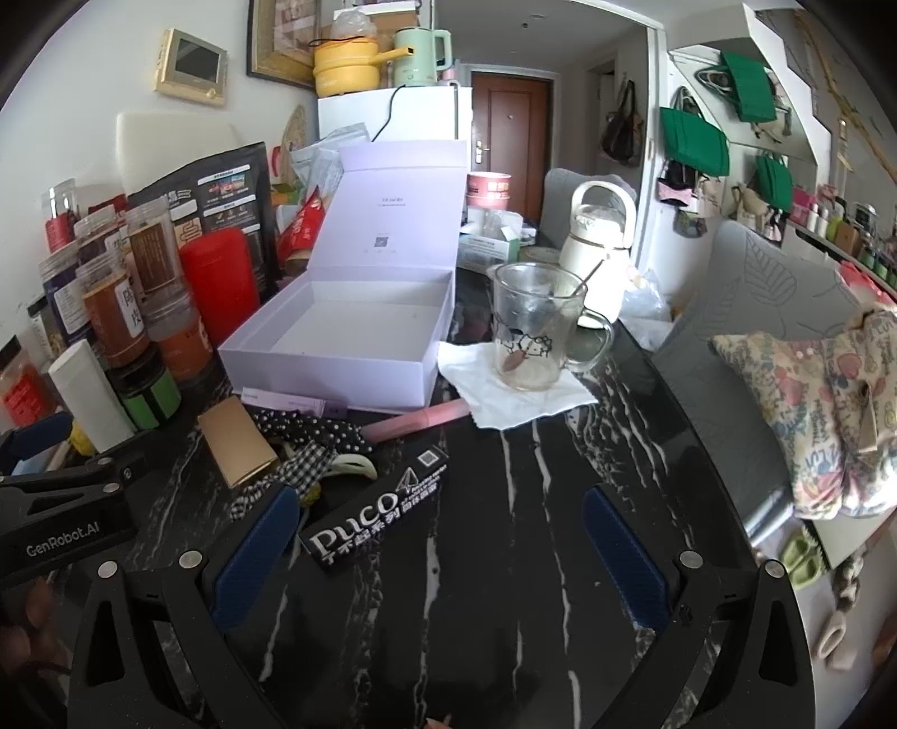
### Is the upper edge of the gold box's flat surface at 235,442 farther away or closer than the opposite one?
farther away

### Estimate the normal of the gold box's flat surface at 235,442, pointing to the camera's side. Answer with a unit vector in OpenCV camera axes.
[-0.01, -0.80, -0.60]

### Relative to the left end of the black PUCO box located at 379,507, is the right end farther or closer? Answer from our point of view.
farther

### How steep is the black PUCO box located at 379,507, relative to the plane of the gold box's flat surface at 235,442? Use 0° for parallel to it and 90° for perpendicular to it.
1 deg

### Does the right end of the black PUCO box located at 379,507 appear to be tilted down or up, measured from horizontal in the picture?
up

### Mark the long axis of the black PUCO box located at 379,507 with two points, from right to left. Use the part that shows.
447,455 and 310,555

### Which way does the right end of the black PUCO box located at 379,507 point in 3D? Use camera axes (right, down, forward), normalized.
[0.70, -0.42, 0.58]

